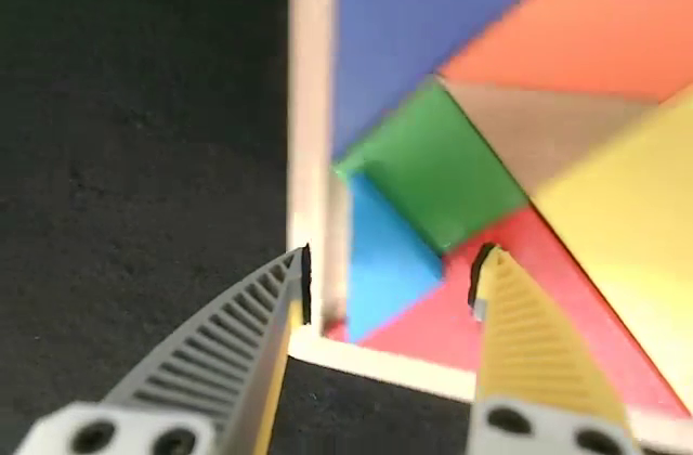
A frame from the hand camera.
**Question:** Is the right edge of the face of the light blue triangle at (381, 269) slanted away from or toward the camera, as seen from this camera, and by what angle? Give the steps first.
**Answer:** Normal (right, down, forward): [-0.28, 0.37, -0.89]
Result: 14 degrees toward.

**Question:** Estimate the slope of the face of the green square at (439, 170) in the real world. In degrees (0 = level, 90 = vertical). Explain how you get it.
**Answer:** Normal (right, down, forward): [-0.25, 0.34, -0.91]
Up: [-0.26, 0.36, -0.90]
Result: 1 degree.

